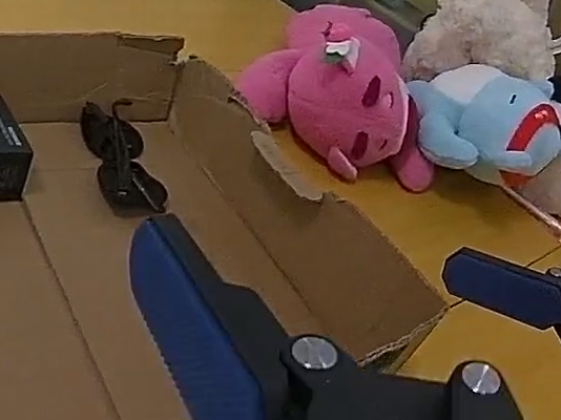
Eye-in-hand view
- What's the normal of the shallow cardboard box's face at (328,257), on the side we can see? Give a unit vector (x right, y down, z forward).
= [-0.71, 0.05, -0.71]
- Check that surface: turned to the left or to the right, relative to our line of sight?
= Left.
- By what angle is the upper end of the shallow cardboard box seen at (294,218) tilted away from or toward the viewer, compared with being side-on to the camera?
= 34° away.
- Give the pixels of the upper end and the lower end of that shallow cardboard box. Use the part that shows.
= (170,86) and (409,352)
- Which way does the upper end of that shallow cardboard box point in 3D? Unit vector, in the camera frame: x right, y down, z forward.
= [-0.58, -0.61, 0.53]
